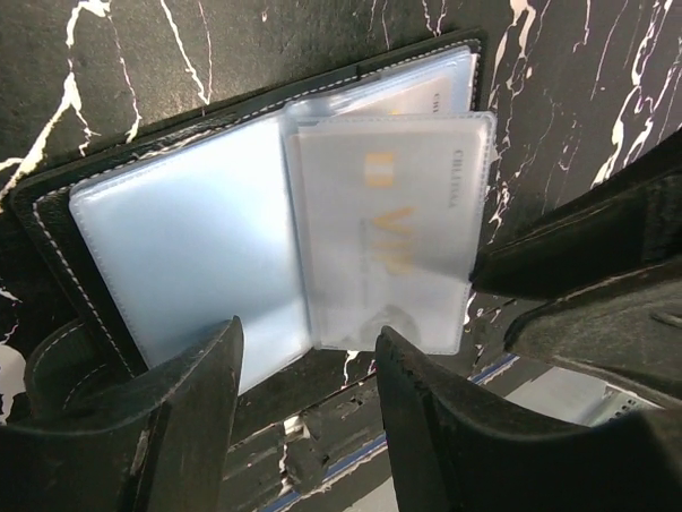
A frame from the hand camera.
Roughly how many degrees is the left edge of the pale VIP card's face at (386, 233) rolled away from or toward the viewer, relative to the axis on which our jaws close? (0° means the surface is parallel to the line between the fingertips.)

Away by 8°.

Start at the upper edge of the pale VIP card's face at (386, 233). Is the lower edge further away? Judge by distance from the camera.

Yes.

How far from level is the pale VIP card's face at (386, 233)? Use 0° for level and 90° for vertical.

44°.

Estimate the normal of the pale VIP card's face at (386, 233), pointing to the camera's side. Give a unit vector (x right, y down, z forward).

(-0.09, 0.54, -0.84)

